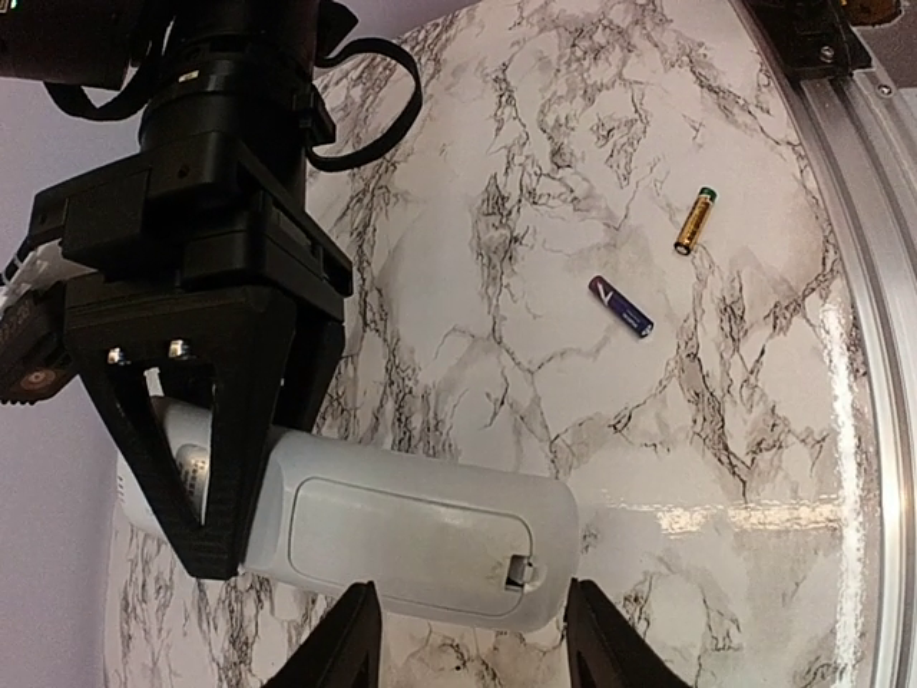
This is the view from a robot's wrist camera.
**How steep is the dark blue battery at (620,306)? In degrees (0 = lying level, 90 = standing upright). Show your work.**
Ends: right (650,333); left (591,280)
Axis, left to right (right, down, forward): (0.51, 0.64, -0.57)
Up: (-0.49, -0.36, -0.79)
Result: 2 deg.

